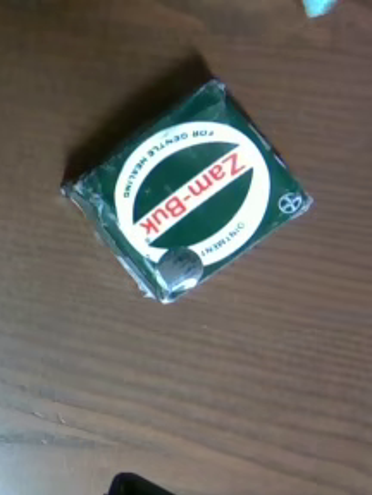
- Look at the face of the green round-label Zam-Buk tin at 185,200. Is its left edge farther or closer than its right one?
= Closer
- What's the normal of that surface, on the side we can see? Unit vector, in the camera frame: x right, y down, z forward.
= x=0.40, y=0.07, z=-0.91
